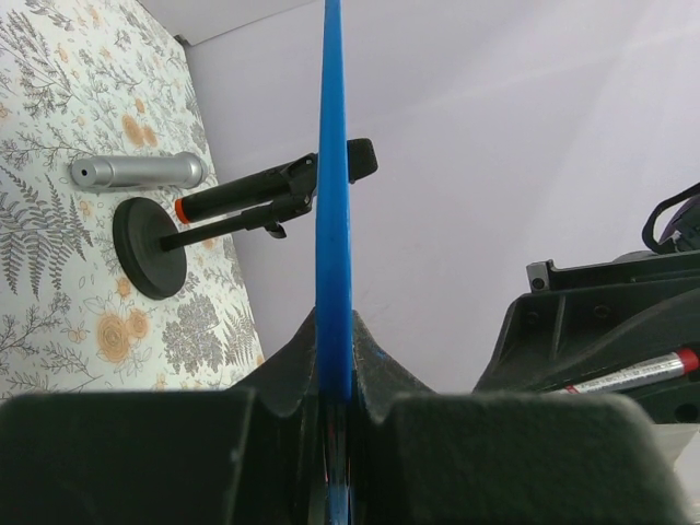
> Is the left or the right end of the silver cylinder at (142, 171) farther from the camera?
The right end
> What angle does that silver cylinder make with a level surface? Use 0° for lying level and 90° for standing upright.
4 degrees
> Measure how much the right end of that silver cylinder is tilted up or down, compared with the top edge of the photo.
Up by 2 degrees
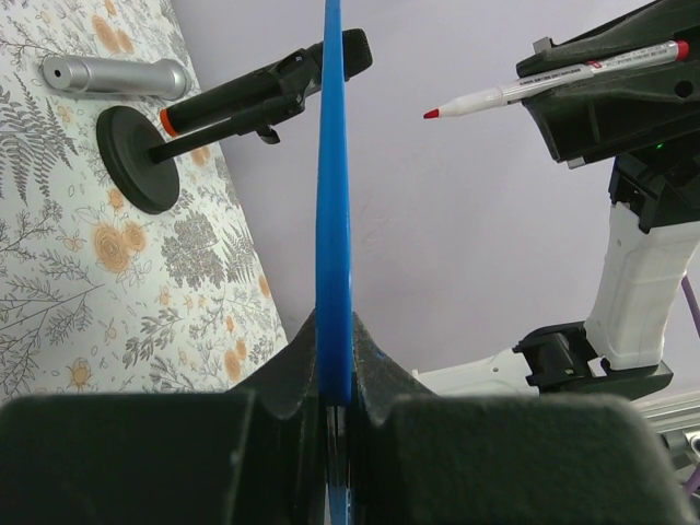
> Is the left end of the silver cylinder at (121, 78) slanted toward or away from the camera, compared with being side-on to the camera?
Toward the camera
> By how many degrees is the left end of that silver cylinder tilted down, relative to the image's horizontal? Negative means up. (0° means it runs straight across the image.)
-4
